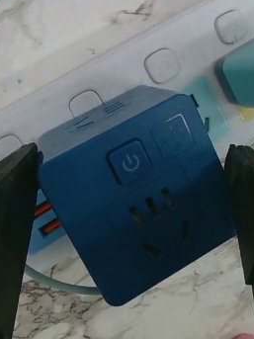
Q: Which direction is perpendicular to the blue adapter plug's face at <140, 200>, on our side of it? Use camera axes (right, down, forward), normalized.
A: (0.19, 0.19, -0.96)
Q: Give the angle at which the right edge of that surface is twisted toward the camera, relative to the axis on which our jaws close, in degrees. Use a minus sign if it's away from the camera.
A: -15
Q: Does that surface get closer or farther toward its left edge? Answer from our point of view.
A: Closer.
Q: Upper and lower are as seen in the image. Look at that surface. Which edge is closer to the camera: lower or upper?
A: The upper edge.
